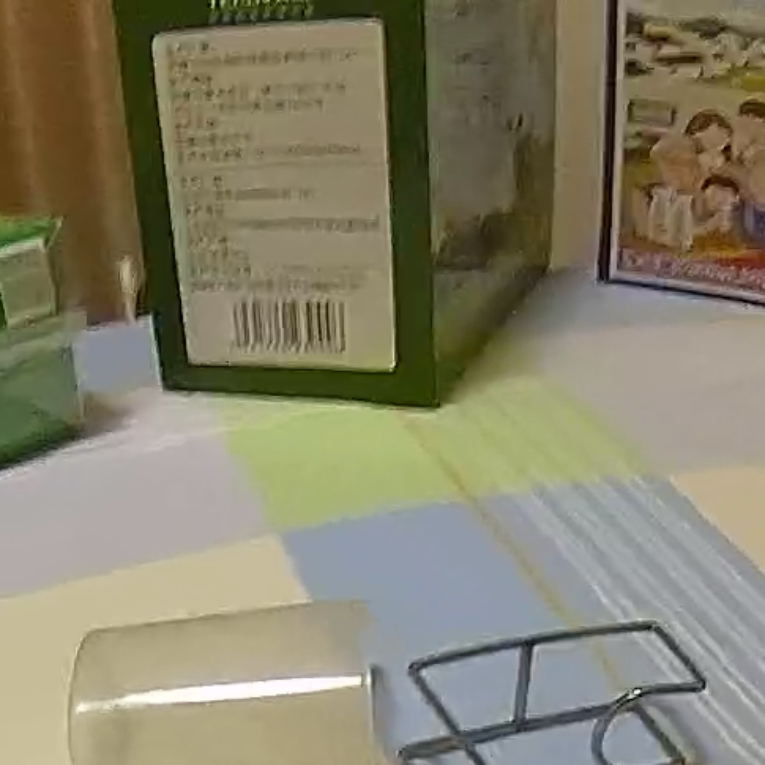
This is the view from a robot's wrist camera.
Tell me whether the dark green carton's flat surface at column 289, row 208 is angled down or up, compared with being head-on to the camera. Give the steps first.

Normal (right, down, forward): x=-0.30, y=0.33, z=-0.90
Result: down

